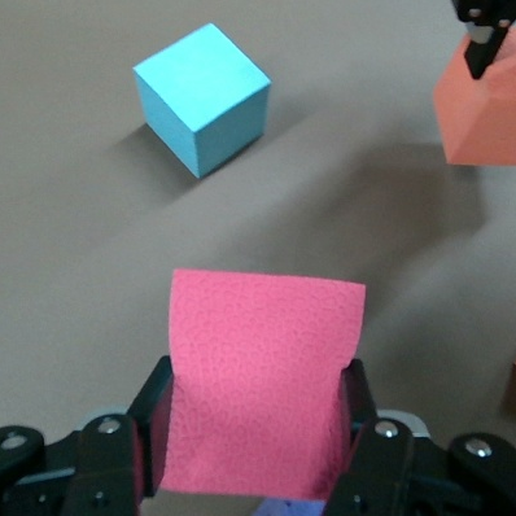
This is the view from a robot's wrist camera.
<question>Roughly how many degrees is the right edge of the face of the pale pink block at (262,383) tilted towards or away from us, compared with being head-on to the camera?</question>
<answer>1° towards.</answer>
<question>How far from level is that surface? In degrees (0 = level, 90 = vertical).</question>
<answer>7°.</answer>
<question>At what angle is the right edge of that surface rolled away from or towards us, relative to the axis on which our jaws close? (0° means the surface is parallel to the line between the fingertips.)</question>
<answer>3° away.</answer>
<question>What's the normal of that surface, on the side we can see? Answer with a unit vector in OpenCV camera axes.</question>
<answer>[-0.02, -0.23, -0.97]</answer>
